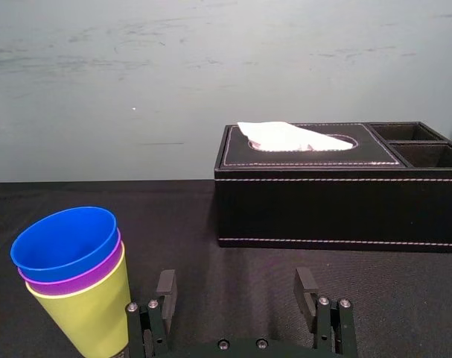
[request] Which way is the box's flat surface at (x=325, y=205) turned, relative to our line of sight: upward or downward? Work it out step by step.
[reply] Normal (right, down, forward): x=-0.10, y=0.52, z=-0.85
Result: down
